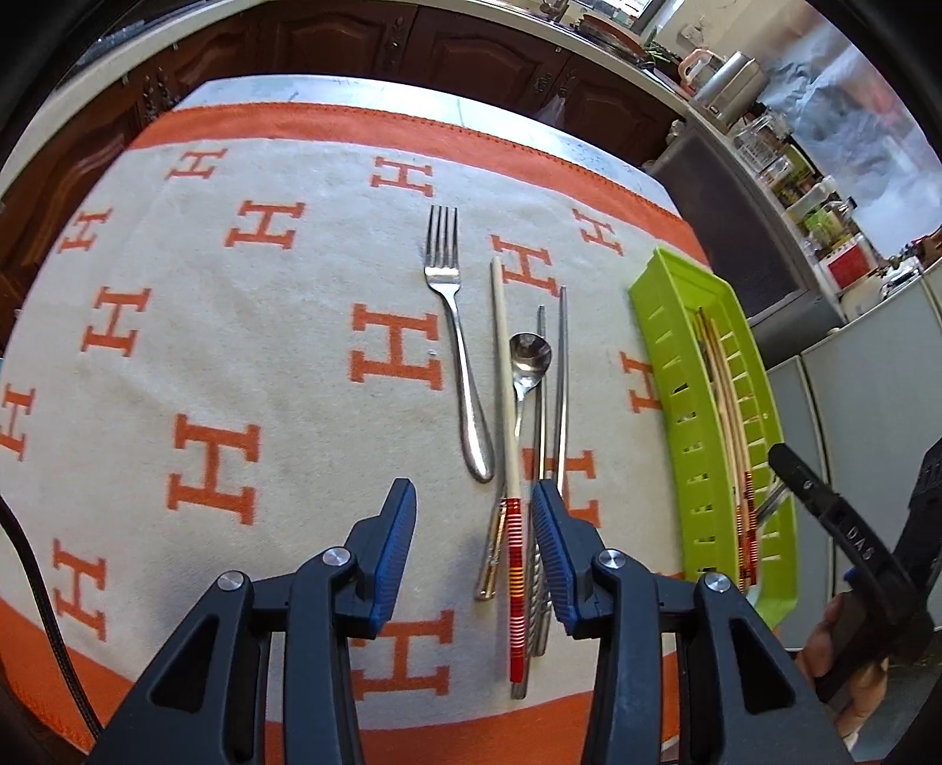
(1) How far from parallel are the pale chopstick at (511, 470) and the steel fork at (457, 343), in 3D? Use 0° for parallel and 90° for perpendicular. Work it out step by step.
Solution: Ends: upper (495, 256); lower (518, 682)
Axis, lower to upper (right, down, forward): [-0.02, -0.89, 0.46]
Other ends: upper (430, 206); lower (485, 482)
Other axis, lower to upper: [-0.19, -0.92, 0.35]
Result: 12°
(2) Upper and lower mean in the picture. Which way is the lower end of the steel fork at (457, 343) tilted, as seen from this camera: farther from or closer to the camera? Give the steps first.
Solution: Ends: lower (485, 482); upper (430, 206)
Axis, upper to lower (right, down, forward): [0.19, 0.92, -0.35]
Result: Closer to the camera
